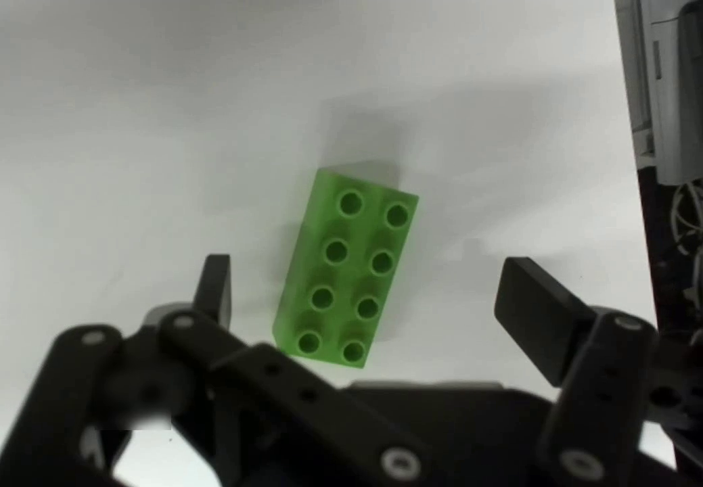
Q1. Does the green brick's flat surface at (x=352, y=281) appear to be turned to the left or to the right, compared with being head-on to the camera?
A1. Right

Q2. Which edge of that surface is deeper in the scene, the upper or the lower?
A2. Lower

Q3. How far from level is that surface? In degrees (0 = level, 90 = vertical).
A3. 5 deg

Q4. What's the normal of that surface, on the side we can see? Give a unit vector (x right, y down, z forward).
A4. x=0.21, y=0.19, z=-0.96

